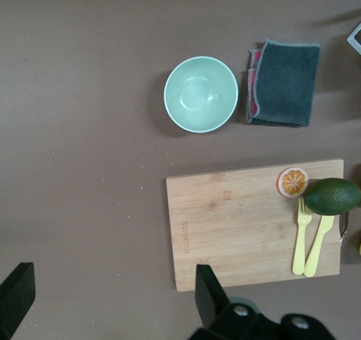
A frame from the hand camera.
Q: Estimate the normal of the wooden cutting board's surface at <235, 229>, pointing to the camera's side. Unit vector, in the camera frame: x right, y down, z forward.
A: x=0.15, y=0.20, z=-0.97
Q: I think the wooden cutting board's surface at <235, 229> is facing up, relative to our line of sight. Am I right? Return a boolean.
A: False
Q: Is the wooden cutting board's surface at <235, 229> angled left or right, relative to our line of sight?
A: Right
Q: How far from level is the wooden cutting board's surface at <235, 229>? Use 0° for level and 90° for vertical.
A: 0°
